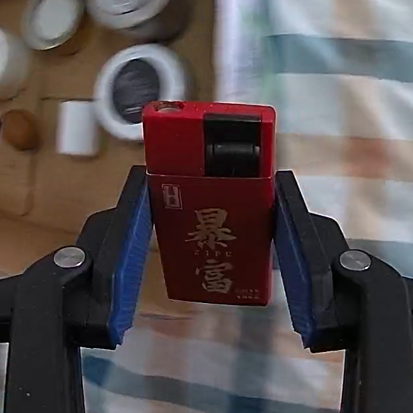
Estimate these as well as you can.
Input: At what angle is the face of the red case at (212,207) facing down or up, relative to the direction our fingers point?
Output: 1 deg down
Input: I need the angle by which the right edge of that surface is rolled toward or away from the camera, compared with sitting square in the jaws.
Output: 7 deg toward
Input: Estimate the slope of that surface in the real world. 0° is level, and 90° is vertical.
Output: 29 deg
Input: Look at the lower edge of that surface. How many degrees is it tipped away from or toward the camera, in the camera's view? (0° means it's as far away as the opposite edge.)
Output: 35 deg away
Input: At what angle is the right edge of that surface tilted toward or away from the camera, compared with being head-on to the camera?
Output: 8 deg toward
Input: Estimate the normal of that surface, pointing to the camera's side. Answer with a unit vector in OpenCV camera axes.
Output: (-0.13, 0.56, -0.82)
